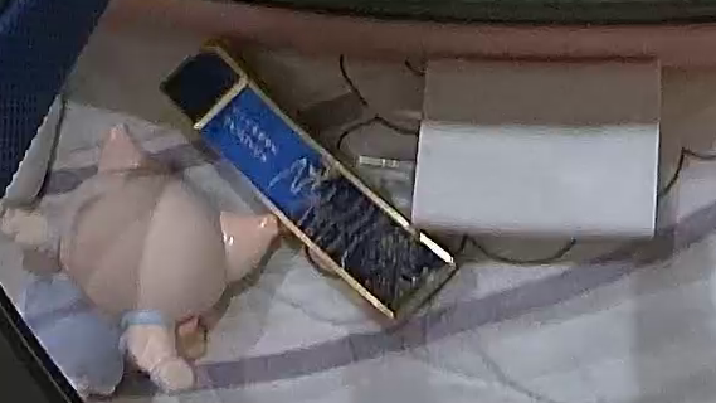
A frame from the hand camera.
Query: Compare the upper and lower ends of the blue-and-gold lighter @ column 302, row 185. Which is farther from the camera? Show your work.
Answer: Ends: upper column 188, row 57; lower column 428, row 301
Axis, lower to upper (right, down, forward): x=-0.68, y=-0.71, z=0.18
Result: The upper end
